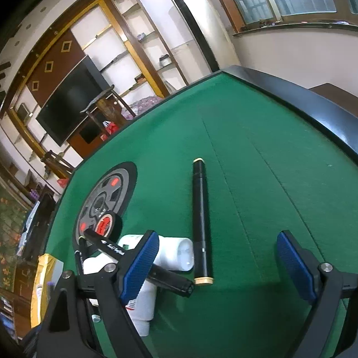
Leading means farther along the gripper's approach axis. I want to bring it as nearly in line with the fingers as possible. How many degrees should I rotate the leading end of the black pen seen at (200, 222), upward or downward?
turn it downward by 32 degrees
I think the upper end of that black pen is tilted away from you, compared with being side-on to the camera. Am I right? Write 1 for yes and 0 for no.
1
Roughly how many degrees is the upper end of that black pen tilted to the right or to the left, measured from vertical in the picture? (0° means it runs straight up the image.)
to the left by 3 degrees
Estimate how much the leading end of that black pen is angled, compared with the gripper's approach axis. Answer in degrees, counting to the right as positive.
-6
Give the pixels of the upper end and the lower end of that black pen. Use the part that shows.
(198, 158) and (204, 285)
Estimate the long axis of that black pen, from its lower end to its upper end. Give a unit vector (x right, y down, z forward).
(0.06, -0.71, 0.71)
